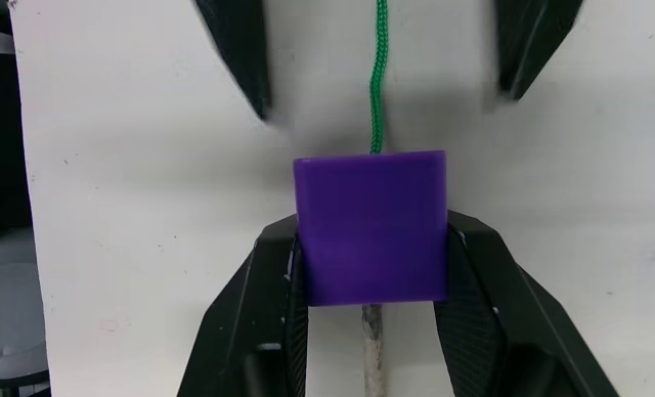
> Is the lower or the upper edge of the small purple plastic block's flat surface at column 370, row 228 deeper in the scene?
the lower edge
